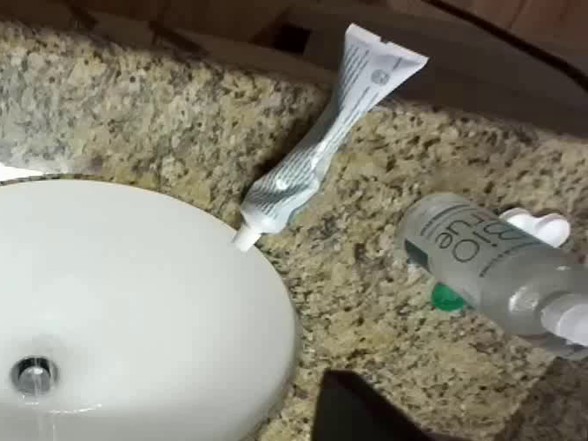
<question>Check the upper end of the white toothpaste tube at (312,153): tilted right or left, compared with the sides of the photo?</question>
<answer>right</answer>
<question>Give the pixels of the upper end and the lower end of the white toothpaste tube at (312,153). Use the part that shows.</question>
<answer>(398,42) and (239,249)</answer>
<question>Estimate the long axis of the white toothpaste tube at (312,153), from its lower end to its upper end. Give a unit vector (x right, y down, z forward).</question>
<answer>(0.58, -0.79, -0.18)</answer>
